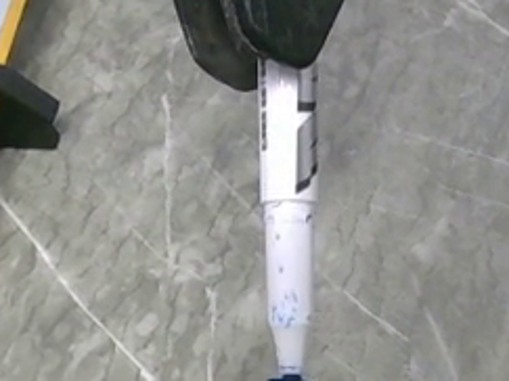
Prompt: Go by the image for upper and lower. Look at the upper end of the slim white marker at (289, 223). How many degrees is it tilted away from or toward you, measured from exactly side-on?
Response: Away from me by 2 degrees.

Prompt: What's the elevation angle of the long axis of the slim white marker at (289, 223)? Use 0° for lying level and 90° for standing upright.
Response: 38 degrees.

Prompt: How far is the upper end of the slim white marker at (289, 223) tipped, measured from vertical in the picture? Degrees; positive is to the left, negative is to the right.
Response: 0

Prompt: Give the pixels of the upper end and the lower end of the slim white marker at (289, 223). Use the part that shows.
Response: (288, 61) and (289, 375)

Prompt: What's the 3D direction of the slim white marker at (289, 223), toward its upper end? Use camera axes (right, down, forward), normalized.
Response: [0.00, -1.00, 0.08]

